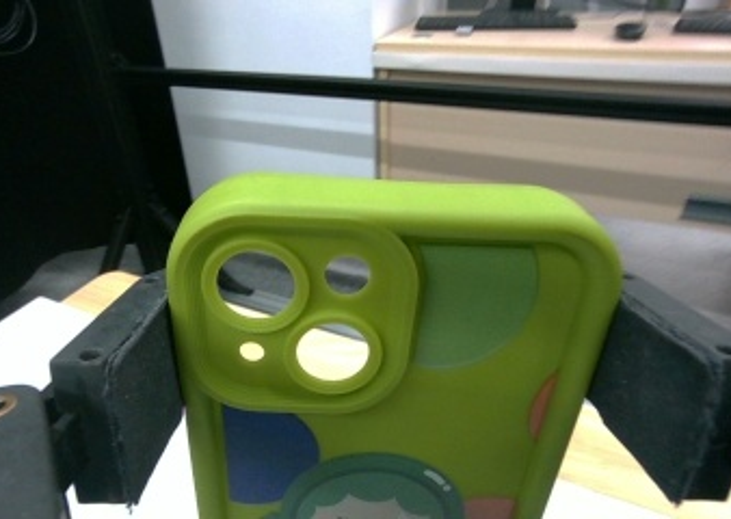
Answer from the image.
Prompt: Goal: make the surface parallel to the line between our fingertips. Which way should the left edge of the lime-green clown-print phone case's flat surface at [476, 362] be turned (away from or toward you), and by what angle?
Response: 0 degrees

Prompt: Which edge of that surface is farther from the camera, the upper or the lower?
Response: Lower

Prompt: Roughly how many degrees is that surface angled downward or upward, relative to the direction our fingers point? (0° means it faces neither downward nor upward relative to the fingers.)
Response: 4 degrees down

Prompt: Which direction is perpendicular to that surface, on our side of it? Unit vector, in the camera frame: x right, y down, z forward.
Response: (0.05, 0.37, -0.93)

